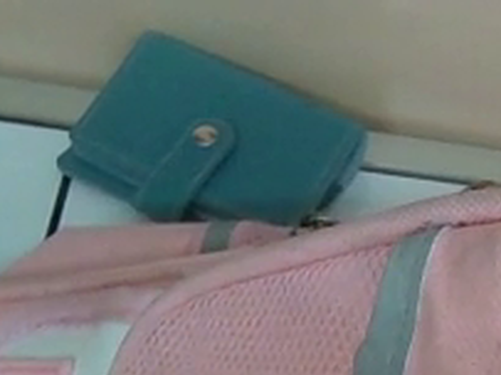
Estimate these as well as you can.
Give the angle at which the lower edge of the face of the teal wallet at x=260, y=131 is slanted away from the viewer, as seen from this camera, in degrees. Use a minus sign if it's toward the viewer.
-39
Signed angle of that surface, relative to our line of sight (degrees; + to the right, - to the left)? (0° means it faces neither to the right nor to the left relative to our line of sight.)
-8
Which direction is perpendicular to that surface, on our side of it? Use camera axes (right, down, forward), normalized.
[-0.12, -0.59, -0.80]
